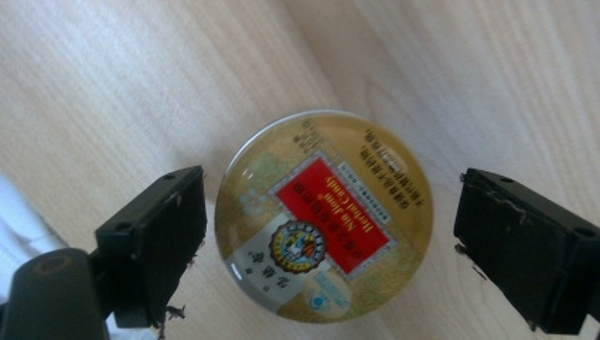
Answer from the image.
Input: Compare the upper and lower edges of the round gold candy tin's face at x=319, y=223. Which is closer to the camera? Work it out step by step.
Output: Normal (right, down, forward): x=0.05, y=0.19, z=-0.98
Result: the upper edge
